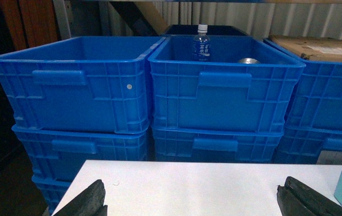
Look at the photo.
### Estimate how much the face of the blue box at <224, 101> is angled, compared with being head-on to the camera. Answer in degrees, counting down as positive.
25

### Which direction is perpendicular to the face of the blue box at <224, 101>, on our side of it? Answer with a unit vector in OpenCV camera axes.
(-0.09, 0.44, -0.89)

